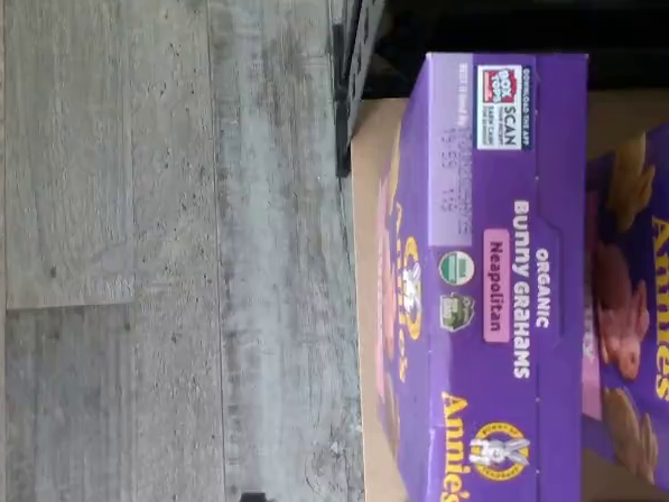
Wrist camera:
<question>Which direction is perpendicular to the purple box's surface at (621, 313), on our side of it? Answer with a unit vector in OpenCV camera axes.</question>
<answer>(-1.00, -0.01, -0.03)</answer>
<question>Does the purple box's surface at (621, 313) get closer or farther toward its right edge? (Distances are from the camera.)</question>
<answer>closer</answer>
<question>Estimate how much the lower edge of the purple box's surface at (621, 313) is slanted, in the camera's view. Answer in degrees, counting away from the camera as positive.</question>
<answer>2</answer>
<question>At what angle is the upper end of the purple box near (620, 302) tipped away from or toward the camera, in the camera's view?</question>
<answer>toward by 7°</answer>
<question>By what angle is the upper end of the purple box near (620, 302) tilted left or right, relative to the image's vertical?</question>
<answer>right by 2°</answer>
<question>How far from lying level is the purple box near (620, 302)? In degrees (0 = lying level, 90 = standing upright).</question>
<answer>9°</answer>
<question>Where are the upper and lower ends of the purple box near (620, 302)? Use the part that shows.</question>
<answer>(625, 127) and (615, 482)</answer>
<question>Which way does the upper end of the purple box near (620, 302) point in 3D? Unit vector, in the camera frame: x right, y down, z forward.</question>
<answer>(0.01, -1.00, -0.05)</answer>
